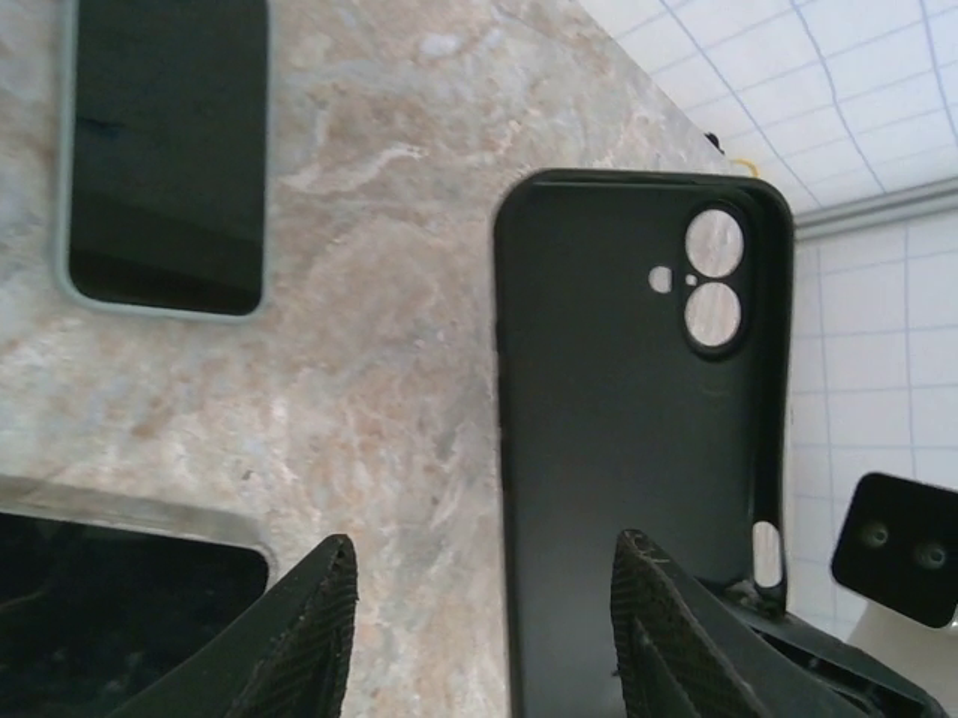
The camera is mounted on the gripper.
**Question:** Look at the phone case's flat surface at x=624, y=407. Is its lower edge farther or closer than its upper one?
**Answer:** Farther.

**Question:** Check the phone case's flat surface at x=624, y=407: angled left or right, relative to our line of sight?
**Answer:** Right.

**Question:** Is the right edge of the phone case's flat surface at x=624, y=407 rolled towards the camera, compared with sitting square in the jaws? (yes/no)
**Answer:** No.

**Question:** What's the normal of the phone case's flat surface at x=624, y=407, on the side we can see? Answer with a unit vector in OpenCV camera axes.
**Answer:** [0.36, 0.08, -0.93]

